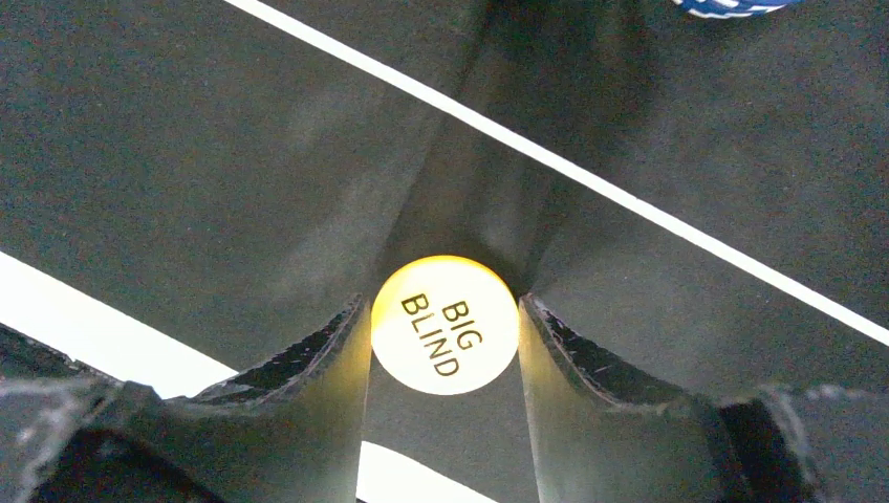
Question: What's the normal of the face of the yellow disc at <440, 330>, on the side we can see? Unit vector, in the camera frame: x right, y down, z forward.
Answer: x=-0.02, y=0.26, z=-0.97

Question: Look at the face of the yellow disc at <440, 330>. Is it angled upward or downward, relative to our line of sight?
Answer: down

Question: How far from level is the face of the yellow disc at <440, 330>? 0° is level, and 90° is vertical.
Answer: 8°

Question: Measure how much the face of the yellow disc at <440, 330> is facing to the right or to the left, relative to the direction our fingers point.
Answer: 1° left

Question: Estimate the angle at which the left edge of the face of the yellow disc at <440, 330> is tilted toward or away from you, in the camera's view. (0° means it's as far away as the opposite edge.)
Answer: 2° away

